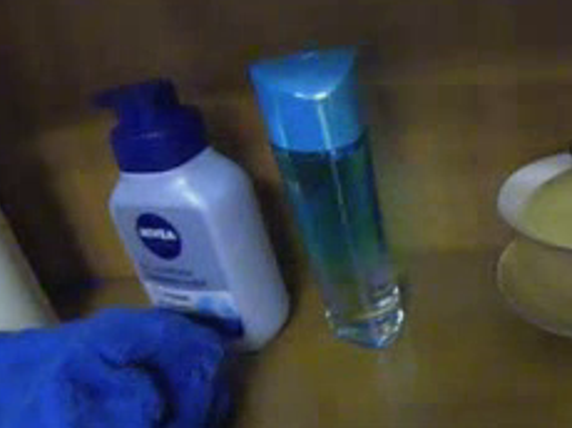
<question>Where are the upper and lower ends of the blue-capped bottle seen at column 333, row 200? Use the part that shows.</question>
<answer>column 299, row 52 and column 375, row 348</answer>
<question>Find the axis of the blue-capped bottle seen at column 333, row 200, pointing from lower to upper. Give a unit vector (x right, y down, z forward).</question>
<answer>x=-0.24, y=-0.79, z=-0.56</answer>
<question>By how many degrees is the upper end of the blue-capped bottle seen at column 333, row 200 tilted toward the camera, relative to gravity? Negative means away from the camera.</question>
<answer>5</answer>
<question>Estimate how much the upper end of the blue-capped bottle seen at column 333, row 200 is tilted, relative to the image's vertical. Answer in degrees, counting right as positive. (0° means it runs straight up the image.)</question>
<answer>-14</answer>
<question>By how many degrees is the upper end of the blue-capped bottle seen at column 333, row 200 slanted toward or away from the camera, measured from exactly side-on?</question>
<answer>36° toward</answer>
